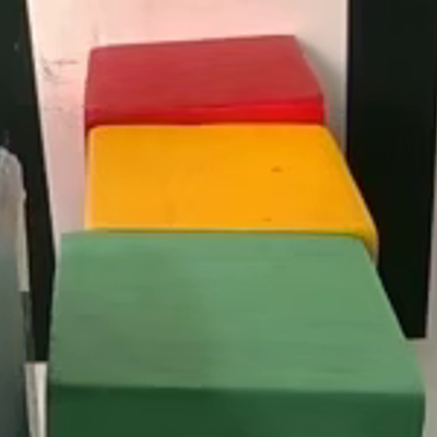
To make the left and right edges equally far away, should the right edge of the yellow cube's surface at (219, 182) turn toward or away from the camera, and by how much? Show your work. Normal (right, down, forward): [0.00, -0.90, -0.44]
Result: turn it away from the camera by 1 deg
